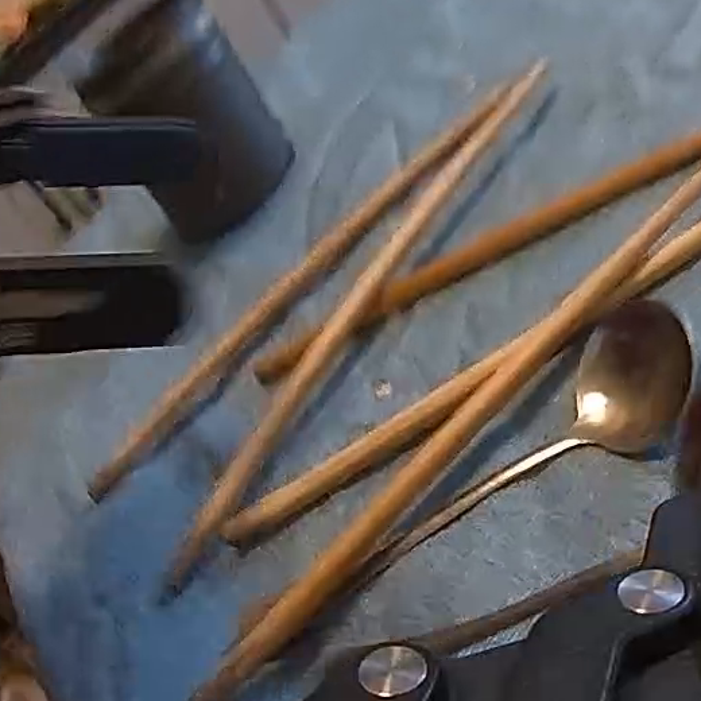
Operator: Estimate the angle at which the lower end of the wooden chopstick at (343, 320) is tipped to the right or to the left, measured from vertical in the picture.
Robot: Left by 35 degrees.
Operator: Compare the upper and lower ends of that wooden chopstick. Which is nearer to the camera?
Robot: Lower.
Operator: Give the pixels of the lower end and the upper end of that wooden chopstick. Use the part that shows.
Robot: (171, 589) and (544, 64)
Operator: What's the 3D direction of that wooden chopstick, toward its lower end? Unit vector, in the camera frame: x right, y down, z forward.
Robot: [-0.58, 0.79, -0.20]
